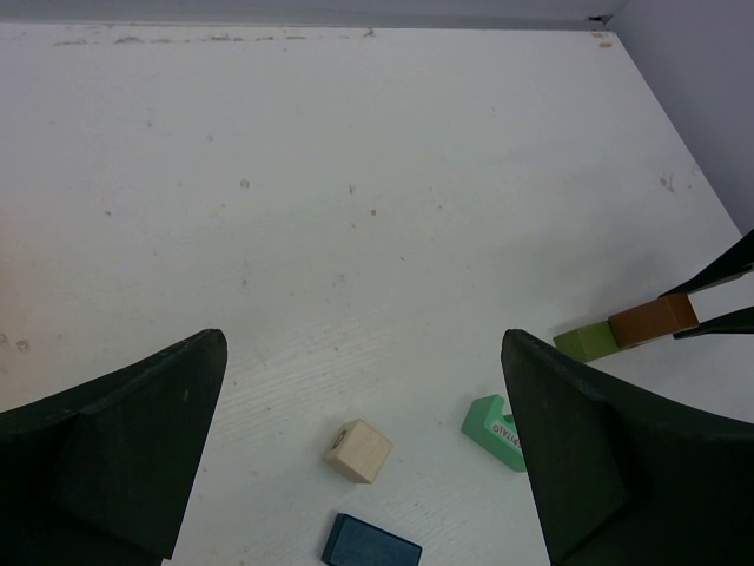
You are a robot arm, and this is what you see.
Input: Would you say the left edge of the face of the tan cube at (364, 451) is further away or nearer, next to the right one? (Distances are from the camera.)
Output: nearer
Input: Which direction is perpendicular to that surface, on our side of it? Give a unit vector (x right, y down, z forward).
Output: [0.33, -0.36, -0.88]
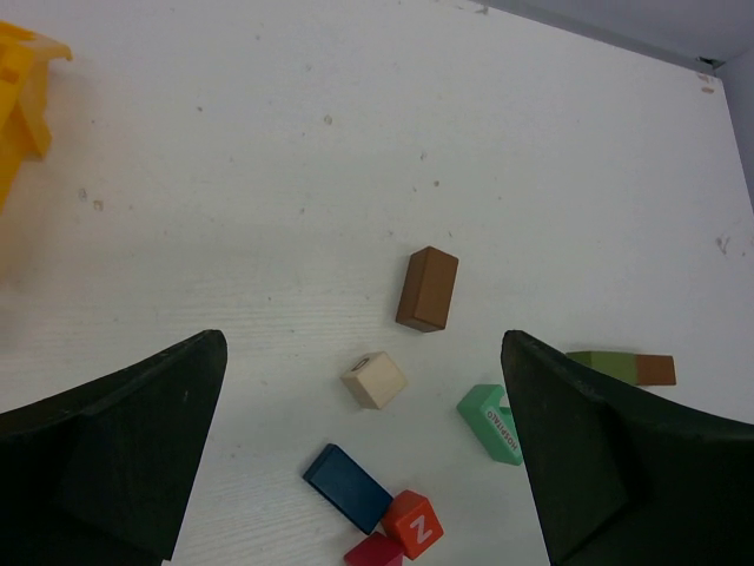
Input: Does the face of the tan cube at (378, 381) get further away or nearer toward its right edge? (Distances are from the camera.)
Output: further away
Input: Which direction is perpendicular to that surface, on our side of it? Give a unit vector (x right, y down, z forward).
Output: [0.43, -0.20, -0.88]
